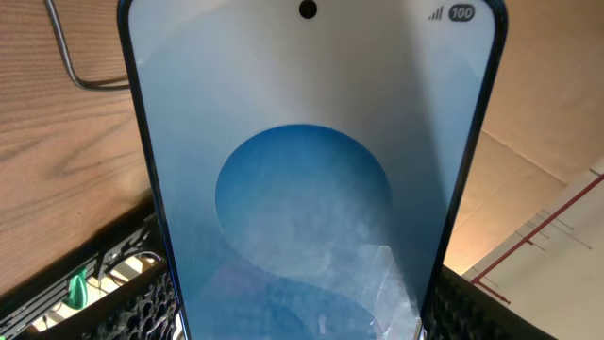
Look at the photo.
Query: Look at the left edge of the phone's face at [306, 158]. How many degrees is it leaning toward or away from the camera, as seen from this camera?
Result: 2° away
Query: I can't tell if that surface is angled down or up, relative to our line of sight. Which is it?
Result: down
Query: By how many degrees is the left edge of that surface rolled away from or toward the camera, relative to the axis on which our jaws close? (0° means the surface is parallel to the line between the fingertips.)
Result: 2° away
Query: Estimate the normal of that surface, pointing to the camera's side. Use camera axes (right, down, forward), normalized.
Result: (-0.04, 0.41, -0.91)
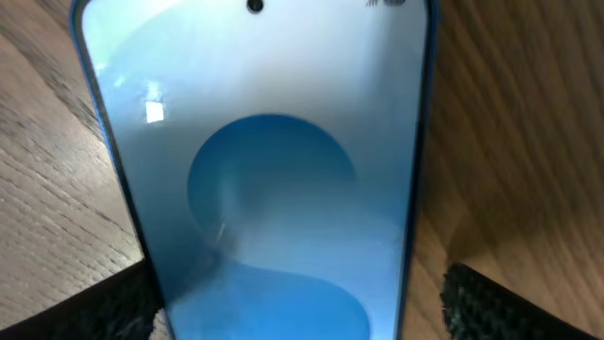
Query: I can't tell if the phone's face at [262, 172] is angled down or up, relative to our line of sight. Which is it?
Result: down
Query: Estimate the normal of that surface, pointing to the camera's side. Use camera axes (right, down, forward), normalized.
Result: (0.07, 0.36, -0.93)
